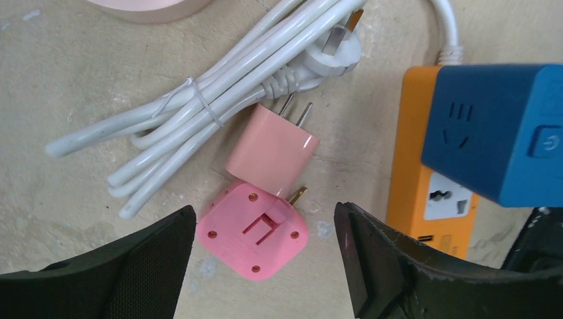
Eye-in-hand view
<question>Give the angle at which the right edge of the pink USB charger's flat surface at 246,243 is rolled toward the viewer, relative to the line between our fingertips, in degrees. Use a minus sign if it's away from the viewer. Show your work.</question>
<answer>Normal (right, down, forward): [0.15, 0.28, -0.95]
Line between the fingertips: [1.00, 0.01, 0.00]
Result: -9</answer>
